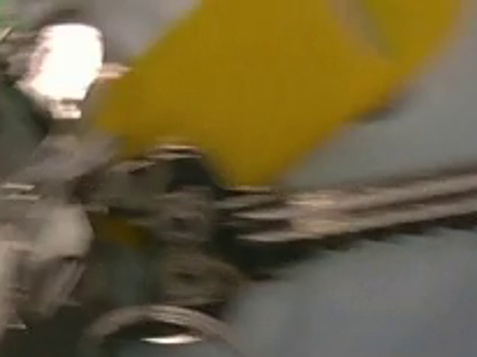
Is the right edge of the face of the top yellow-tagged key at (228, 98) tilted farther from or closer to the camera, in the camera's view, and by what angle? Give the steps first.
Normal (right, down, forward): x=-0.13, y=0.07, z=-0.99
Result: 9° closer to the camera

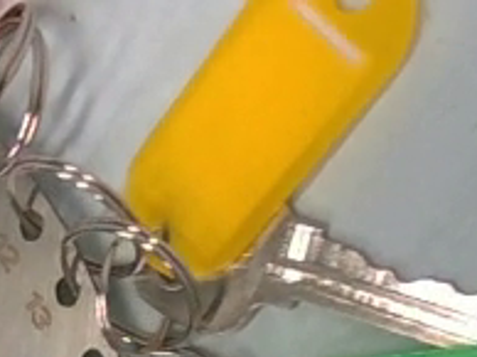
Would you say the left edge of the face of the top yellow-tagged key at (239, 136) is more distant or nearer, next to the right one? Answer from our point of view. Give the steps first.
Normal (right, down, forward): x=-0.39, y=-0.11, z=-0.92
Result: more distant

